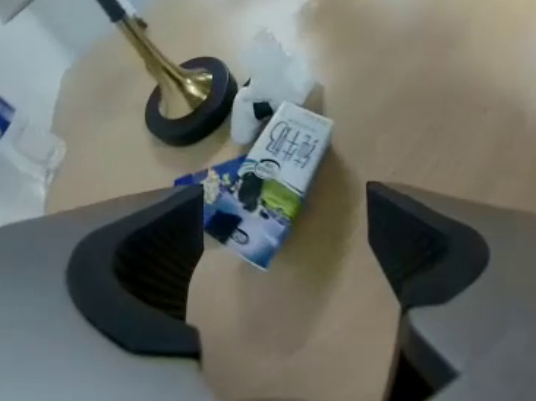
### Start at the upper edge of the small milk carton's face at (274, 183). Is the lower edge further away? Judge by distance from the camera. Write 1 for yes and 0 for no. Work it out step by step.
Normal (right, down, forward): (-0.06, -0.16, -0.99)
Result: 0

